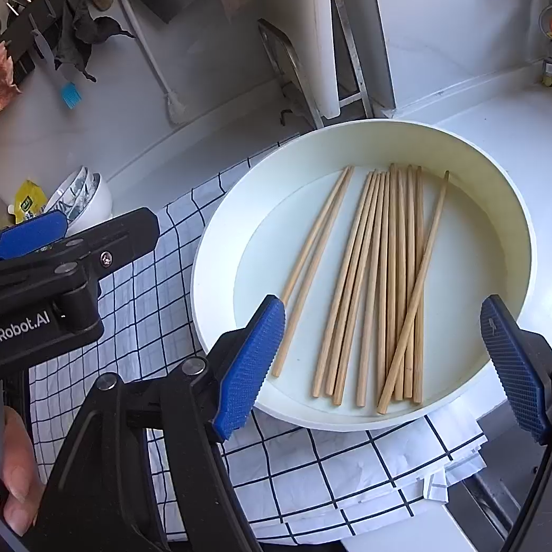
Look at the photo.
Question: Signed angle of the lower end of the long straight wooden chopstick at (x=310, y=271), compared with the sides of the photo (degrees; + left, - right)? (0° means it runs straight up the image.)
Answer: 20

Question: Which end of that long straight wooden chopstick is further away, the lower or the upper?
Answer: upper

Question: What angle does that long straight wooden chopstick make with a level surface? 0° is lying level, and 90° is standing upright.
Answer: 1°

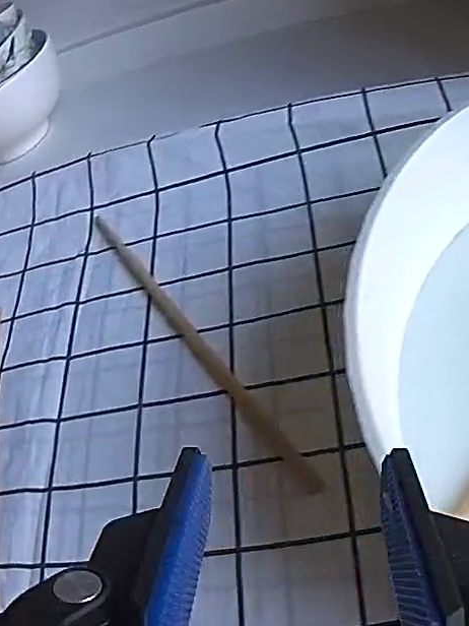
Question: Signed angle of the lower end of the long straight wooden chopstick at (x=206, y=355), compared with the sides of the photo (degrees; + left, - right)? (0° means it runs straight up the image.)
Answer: -39

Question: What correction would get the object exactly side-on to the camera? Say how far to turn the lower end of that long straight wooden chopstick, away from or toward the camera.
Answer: turn it away from the camera by 43°

